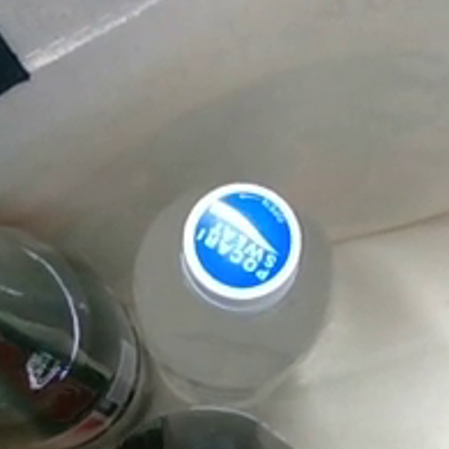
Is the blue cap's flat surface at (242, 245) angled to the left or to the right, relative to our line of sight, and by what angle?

Right by 3°.

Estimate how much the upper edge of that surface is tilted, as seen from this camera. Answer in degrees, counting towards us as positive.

-12

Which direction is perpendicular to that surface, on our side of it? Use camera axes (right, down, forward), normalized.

(0.03, -0.23, -0.97)

